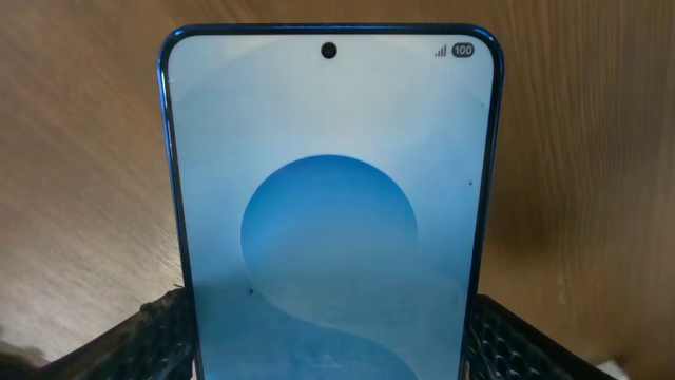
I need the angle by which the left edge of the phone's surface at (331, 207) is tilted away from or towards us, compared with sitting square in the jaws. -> Away by 2 degrees
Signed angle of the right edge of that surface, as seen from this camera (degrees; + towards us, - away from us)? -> 3
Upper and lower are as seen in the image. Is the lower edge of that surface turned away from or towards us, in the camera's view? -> Away
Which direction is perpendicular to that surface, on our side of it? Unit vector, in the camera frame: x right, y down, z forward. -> [-0.03, 0.26, -0.96]
